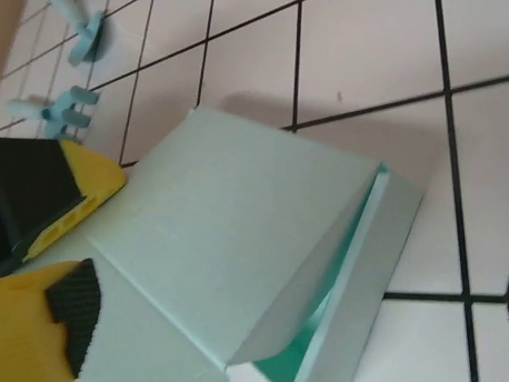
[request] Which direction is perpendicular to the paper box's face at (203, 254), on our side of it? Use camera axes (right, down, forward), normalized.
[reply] (-0.39, -0.62, -0.68)
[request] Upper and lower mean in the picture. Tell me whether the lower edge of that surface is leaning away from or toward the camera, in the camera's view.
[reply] Toward.
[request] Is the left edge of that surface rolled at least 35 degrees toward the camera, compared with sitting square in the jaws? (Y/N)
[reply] N
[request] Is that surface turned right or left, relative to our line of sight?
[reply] Left.
